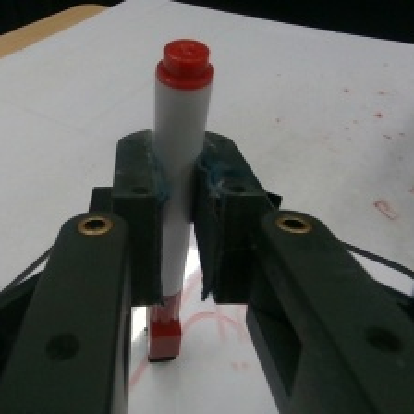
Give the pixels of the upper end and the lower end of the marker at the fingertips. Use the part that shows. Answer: 186,39 and 166,361
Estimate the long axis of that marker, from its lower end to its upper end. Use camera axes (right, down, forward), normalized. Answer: (0.09, -0.83, -0.55)
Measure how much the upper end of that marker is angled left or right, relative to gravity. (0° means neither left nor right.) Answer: 2° right
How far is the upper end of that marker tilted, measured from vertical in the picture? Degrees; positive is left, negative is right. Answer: -4
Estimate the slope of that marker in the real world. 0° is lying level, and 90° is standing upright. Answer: 80°
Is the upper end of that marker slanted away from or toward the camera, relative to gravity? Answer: away from the camera
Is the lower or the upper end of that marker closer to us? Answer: the upper end
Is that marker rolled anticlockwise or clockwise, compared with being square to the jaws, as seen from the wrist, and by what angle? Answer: 1° clockwise
